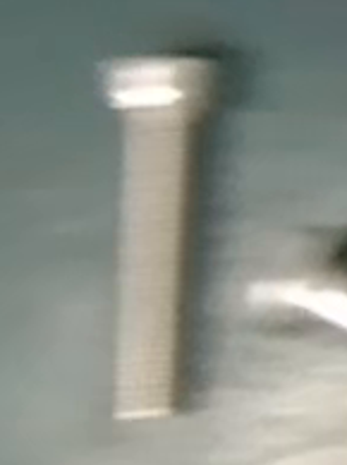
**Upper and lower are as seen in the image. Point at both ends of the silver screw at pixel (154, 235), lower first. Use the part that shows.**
(143, 418) and (166, 52)

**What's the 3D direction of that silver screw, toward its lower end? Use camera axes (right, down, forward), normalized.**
x=-0.06, y=1.00, z=0.05

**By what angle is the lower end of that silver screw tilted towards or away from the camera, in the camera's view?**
Away from the camera by 3 deg

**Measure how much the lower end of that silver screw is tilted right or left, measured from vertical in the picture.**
Left by 4 deg

